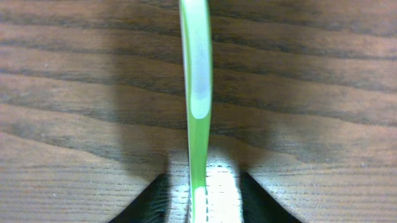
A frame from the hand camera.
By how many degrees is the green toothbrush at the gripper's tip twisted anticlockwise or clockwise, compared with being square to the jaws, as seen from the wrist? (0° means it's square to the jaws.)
0 degrees
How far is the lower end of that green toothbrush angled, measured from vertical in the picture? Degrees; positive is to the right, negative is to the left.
0
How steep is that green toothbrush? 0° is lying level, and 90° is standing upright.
0 degrees
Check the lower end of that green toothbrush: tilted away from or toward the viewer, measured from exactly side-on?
Away
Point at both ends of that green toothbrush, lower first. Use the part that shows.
(197, 222) and (198, 0)
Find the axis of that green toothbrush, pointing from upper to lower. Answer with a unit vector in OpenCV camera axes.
x=0.00, y=0.96, z=0.29
